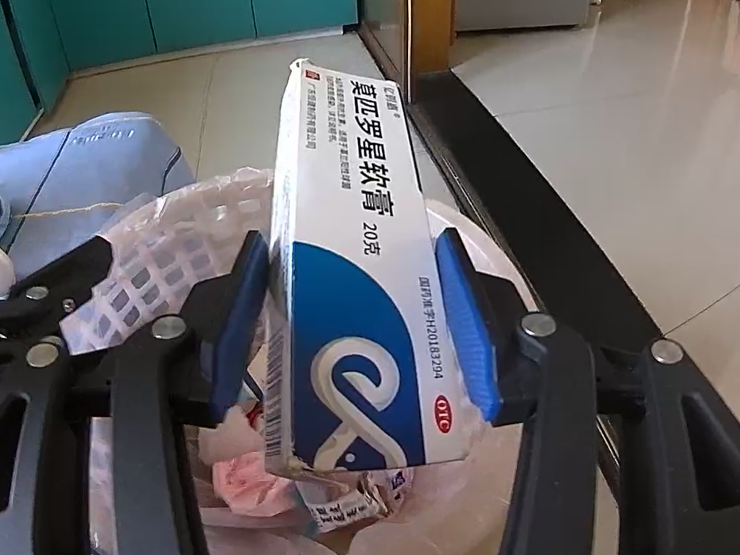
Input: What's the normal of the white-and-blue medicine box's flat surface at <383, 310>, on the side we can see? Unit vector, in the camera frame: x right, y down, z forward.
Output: x=0.31, y=-0.48, z=-0.82
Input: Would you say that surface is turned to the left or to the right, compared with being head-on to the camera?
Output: To the right
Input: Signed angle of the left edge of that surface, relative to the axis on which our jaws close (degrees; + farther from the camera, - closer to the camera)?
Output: -17
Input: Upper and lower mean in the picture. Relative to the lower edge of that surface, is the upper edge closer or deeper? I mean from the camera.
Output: Deeper
